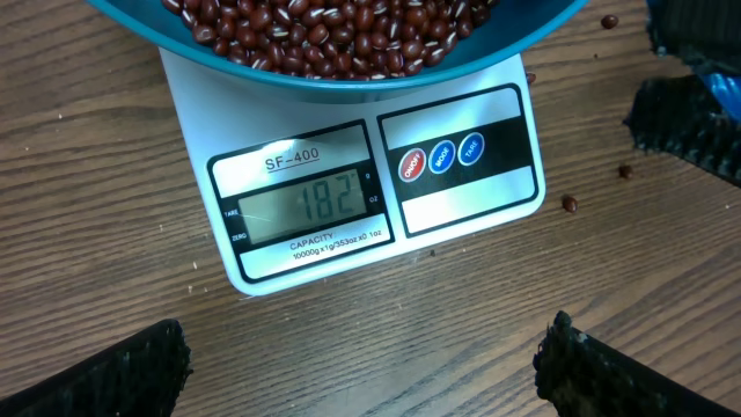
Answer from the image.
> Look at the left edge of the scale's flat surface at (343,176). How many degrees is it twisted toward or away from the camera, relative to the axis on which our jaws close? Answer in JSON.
{"direction": "toward", "degrees": 9}
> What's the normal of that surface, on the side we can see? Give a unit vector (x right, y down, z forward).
x=0.15, y=0.10, z=-0.98
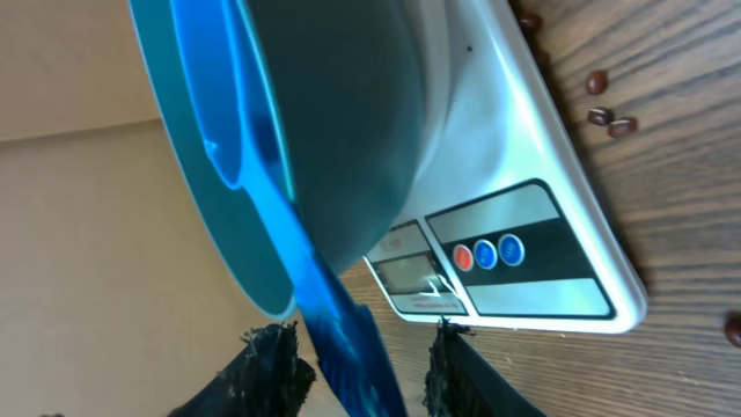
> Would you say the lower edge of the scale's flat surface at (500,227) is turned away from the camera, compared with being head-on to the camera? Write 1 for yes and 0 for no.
1
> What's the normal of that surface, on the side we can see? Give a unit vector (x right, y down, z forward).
x=-0.75, y=0.39, z=-0.53
